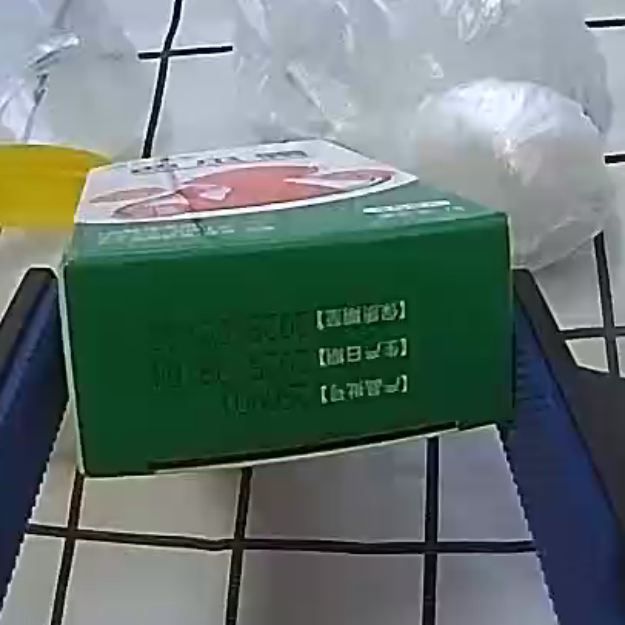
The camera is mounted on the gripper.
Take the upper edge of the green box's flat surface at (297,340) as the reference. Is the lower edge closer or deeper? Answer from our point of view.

deeper

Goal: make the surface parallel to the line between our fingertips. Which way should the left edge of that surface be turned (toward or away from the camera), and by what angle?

turn it away from the camera by 7 degrees

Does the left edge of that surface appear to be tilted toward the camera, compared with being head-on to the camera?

yes

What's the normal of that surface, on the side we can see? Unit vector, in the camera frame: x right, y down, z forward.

[0.16, 0.14, -0.98]

